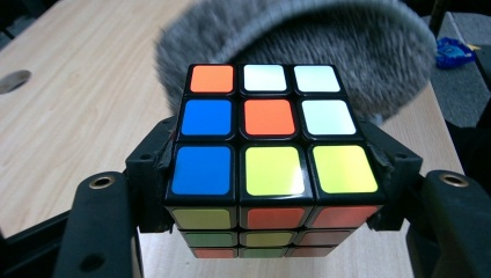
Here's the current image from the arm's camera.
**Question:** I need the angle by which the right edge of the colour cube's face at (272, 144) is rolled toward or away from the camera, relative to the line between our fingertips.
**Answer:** 0 deg

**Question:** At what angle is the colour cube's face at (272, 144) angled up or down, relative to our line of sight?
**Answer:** 29 deg up

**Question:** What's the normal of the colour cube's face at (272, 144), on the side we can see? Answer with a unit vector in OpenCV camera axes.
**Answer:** x=0.00, y=-0.50, z=-0.87

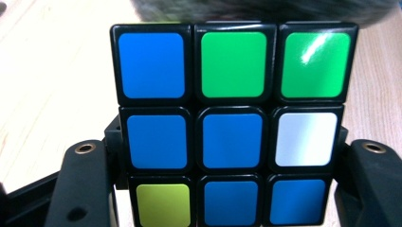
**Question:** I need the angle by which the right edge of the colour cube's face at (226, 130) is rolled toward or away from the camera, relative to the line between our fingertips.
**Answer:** 1 deg toward the camera

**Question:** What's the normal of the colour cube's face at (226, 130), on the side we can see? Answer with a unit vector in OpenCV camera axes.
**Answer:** x=-0.02, y=0.25, z=-0.97

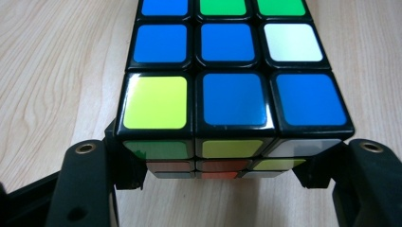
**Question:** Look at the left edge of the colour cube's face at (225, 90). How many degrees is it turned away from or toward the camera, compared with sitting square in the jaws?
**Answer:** 0 deg

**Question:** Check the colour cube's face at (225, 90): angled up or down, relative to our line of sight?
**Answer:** up

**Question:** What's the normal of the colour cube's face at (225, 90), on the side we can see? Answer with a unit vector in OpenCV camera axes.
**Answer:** x=0.00, y=-0.40, z=-0.92

